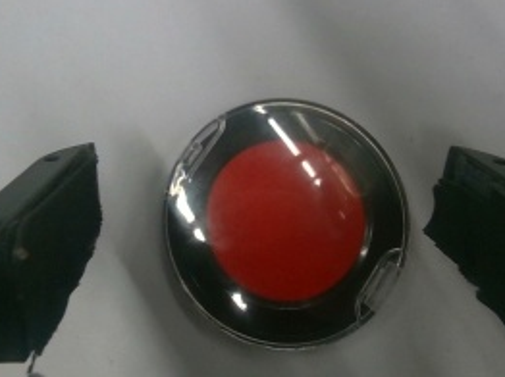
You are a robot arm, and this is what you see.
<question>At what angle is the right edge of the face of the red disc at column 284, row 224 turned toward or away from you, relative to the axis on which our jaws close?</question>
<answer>toward me by 1 degree</answer>
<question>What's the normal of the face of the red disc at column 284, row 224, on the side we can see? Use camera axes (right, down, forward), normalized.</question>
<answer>(0.05, -0.07, -1.00)</answer>
